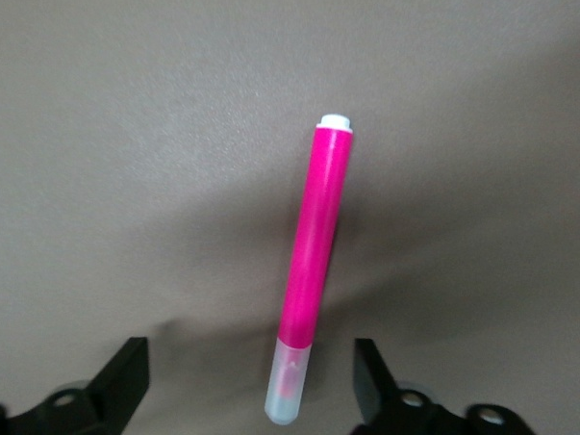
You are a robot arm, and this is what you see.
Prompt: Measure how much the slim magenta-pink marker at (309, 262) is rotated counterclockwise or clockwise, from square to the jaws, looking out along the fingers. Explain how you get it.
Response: Ends: lower (281, 424); upper (335, 114)
Axis, upper to lower (right, down, forward): x=-0.16, y=0.97, z=0.18
Fingers: x=-0.04, y=-0.11, z=0.99
Result: 10 deg CW.

